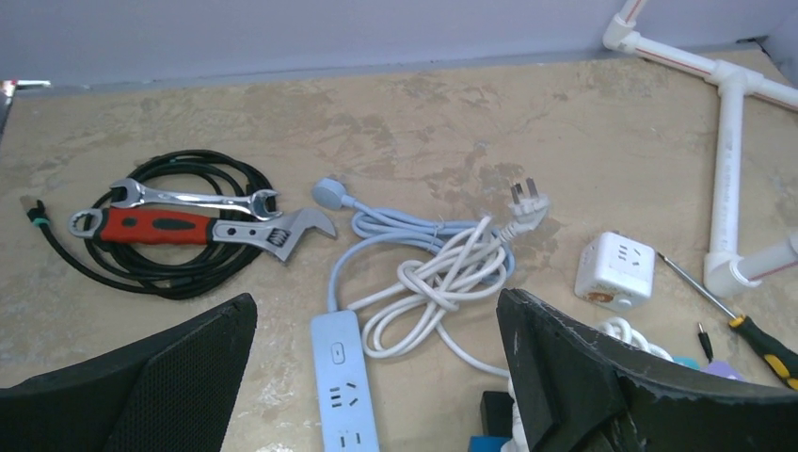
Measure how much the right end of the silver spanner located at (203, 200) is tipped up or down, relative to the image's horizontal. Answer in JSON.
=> {"direction": "down", "degrees": 5}
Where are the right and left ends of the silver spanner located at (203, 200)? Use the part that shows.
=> (282, 207) and (109, 192)
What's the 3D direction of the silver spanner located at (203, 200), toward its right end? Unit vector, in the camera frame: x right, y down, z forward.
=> x=0.99, y=0.09, z=0.13
